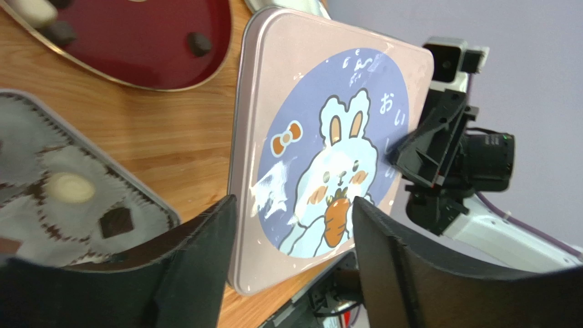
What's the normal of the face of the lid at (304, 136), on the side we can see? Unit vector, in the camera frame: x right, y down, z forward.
x=0.66, y=0.32, z=-0.68
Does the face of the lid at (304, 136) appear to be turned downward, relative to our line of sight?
Yep
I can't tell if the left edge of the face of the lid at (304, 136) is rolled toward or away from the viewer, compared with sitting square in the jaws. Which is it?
Toward the viewer
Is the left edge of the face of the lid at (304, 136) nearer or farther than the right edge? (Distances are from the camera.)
Nearer
